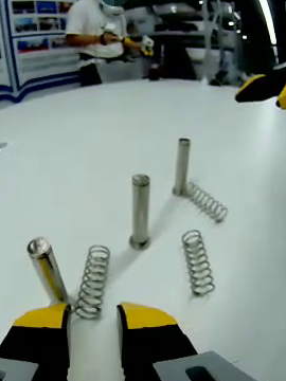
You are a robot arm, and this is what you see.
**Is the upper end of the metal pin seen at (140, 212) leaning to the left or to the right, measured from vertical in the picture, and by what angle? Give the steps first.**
Ends: upper (140, 175); lower (139, 249)
Result: 1 degree right

